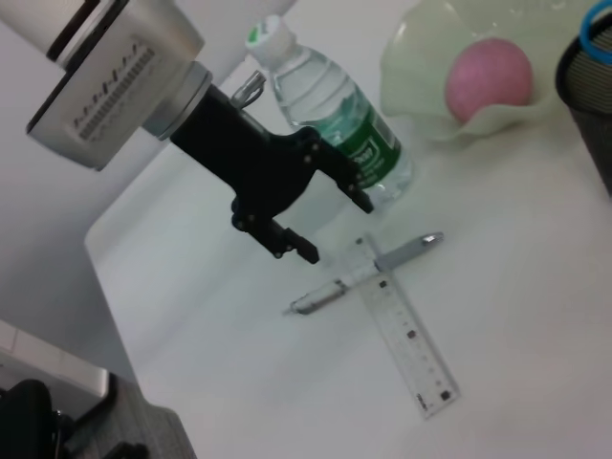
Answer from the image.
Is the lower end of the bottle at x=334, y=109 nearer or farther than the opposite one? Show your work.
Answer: Ends: lower x=408, y=188; upper x=255, y=26
Axis, upper to lower (right, down, forward): x=0.68, y=0.60, z=0.43
Result: Farther
